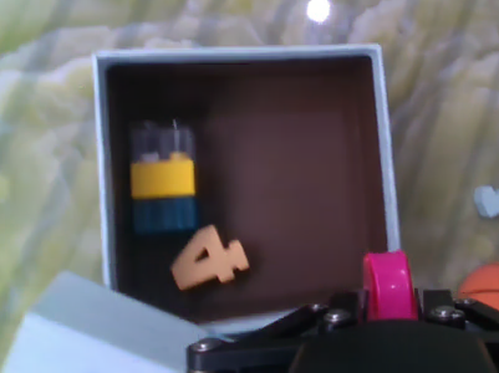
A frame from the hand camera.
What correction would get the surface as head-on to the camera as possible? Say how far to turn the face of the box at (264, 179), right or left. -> Turn it 2° left.
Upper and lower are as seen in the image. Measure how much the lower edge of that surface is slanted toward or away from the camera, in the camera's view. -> 1° toward.
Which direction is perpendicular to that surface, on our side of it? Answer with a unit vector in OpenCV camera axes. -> (0.02, -0.01, -1.00)
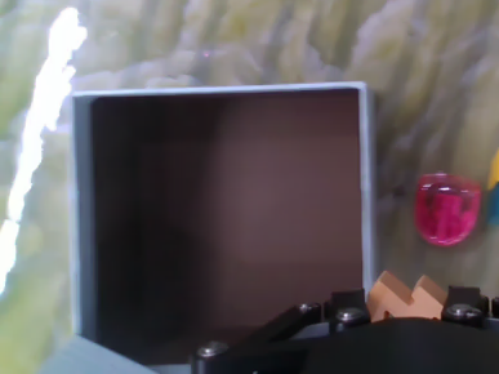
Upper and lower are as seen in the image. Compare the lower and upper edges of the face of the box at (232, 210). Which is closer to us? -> Upper.
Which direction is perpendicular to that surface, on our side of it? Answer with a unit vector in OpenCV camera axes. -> (-0.26, 0.11, -0.96)
